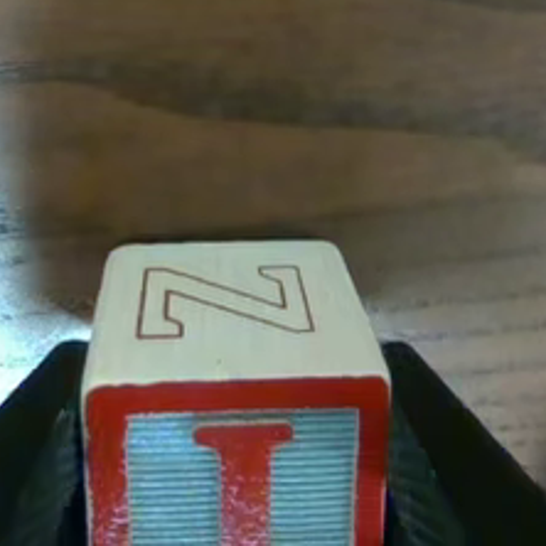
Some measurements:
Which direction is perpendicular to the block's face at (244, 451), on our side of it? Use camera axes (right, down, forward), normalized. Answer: [0.12, 0.41, -0.90]
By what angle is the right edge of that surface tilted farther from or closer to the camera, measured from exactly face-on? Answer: 6 deg farther from the camera
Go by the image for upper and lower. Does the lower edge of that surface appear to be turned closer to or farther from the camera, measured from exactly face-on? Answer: Farther from the camera
